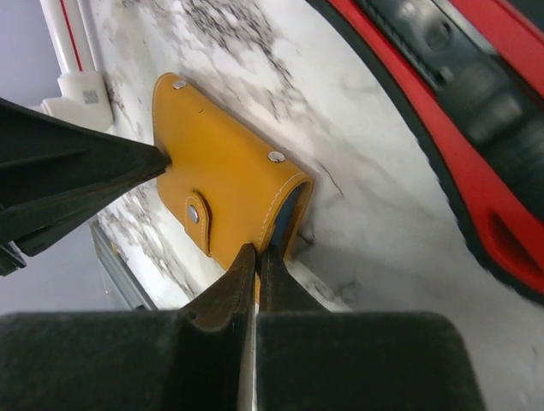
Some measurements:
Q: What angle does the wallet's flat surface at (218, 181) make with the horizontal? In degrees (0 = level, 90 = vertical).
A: 2 degrees.
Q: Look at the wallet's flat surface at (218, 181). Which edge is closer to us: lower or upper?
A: The upper edge.
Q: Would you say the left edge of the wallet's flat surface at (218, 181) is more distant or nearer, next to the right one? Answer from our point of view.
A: More distant.
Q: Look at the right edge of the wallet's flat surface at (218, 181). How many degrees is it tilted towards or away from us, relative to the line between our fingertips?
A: 49 degrees towards us.
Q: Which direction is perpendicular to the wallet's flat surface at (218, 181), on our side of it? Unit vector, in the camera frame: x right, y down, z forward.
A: x=-0.76, y=0.26, z=-0.60
